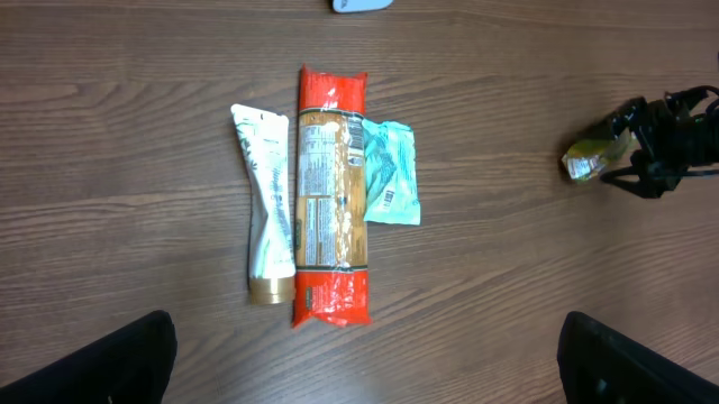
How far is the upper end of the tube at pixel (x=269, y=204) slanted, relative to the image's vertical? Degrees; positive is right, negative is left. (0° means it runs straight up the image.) -4
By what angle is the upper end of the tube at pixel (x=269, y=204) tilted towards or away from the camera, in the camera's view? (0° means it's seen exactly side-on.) Away by 9 degrees.
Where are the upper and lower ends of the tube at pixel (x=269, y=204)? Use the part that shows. (x=263, y=104) and (x=276, y=303)
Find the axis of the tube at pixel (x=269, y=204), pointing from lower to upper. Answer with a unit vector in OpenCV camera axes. [-0.09, -0.99, 0.14]
